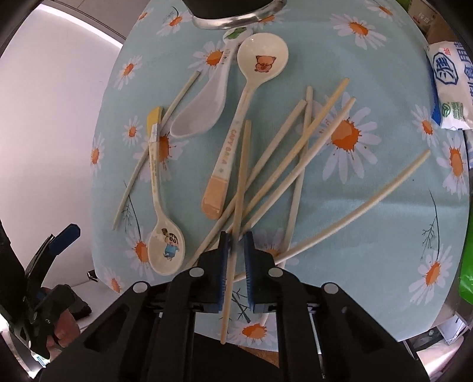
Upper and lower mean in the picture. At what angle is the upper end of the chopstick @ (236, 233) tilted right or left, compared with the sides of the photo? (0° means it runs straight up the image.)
6° right
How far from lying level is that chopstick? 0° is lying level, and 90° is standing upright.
0°
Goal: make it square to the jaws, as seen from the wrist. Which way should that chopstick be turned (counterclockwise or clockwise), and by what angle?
Turn it 6° counterclockwise
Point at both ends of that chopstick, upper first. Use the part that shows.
(248, 120) and (222, 344)
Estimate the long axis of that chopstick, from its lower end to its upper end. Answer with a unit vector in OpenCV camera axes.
(0.11, -0.99, -0.04)
